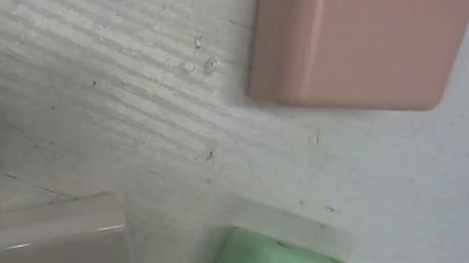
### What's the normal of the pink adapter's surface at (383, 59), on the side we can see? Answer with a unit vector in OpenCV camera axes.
(0.29, 0.13, -0.95)

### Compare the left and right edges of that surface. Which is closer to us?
the left edge

